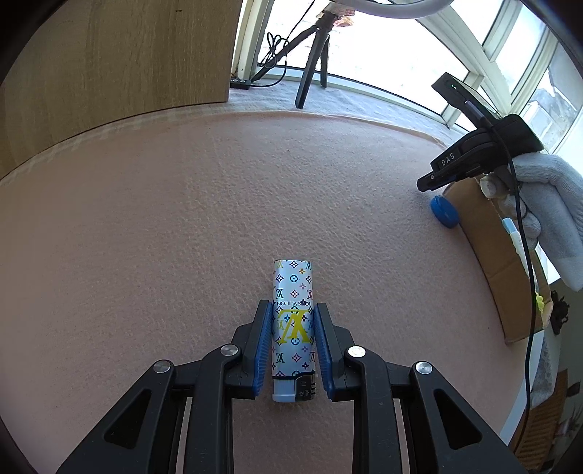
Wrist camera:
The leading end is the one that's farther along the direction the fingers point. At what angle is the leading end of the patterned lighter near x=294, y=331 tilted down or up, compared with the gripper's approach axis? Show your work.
Ends: upper x=292, y=259; lower x=295, y=402
Axis, lower to upper (right, down, forward): [-0.02, -0.85, 0.53]
Fingers: [-0.01, -0.22, 0.98]
Result: 46 degrees up

